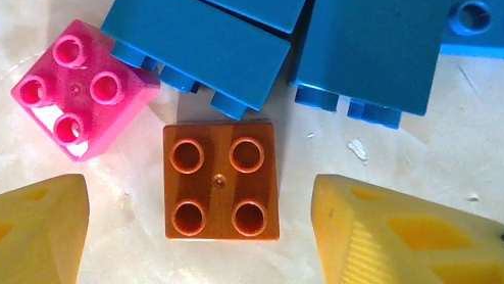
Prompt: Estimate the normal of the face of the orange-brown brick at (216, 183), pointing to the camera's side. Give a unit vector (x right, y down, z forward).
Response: [0.02, 0.09, -1.00]

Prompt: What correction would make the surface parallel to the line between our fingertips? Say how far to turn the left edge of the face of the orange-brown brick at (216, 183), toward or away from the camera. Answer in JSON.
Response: {"turn": "toward", "degrees": 6}

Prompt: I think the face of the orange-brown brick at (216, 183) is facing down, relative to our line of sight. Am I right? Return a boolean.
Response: True

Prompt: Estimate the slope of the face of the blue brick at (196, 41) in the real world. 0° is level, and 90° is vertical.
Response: 0 deg.

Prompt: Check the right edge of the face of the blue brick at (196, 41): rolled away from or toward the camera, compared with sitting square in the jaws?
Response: Toward.

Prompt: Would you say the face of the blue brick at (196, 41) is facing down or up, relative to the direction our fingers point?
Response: Up.

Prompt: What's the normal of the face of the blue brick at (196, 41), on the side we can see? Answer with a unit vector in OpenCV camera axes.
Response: [-0.01, 0.10, -0.99]

